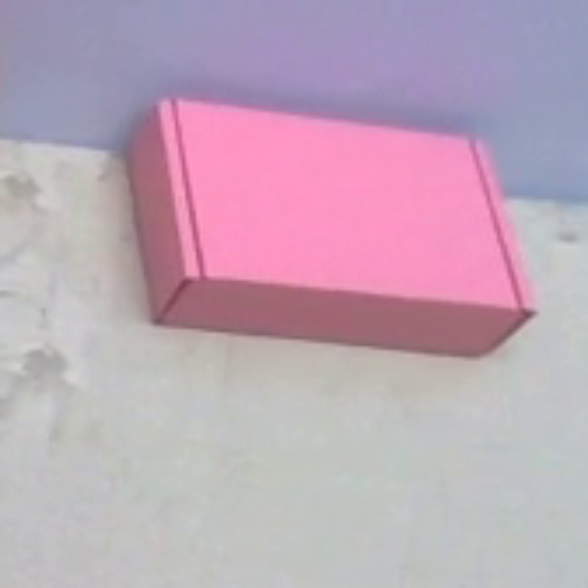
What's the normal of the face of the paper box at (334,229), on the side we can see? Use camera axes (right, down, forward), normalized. x=0.48, y=-0.62, z=-0.62
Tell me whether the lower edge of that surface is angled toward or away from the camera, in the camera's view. toward the camera
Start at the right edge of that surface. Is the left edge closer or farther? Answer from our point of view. closer
